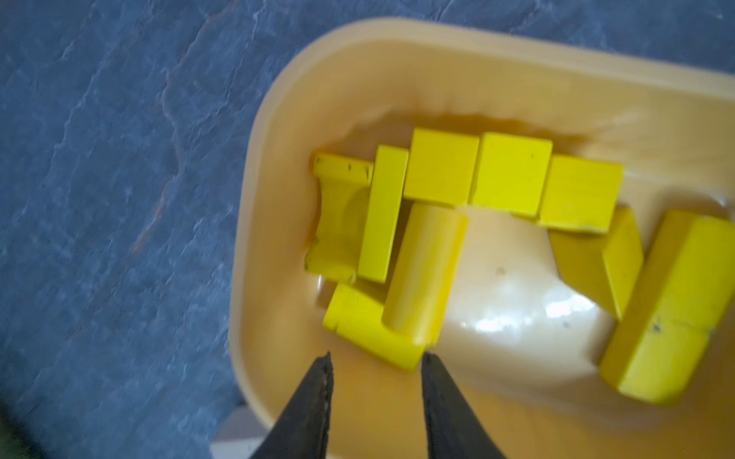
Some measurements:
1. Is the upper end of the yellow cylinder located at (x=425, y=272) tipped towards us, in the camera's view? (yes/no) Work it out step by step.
Ends: upper (x=441, y=206); lower (x=408, y=341)
Axis, lower to upper (right, down, forward): [0.22, -0.97, -0.12]
Result: Yes.
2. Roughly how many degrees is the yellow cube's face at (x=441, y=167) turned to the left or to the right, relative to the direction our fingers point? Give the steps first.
Normal (right, down, forward): [-0.19, 0.17, -0.97]
Fingers: [0.01, -0.46, 0.89]
Result: Left by 11 deg.
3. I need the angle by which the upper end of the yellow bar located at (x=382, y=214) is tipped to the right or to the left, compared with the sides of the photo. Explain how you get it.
Ends: upper (x=395, y=146); lower (x=370, y=280)
Result: Right by 10 deg.
